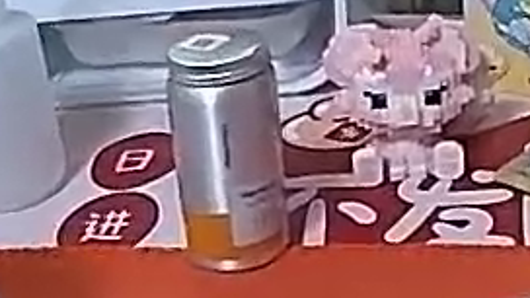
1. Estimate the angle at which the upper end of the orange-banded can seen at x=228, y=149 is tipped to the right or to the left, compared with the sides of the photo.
to the left by 6 degrees
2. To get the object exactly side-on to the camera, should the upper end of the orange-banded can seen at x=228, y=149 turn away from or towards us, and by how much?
turn it away from us by 21 degrees
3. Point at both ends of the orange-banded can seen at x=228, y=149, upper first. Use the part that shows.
x=217, y=29 and x=241, y=269
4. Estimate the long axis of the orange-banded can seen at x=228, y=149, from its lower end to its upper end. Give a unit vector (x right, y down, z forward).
(-0.09, -0.93, -0.35)
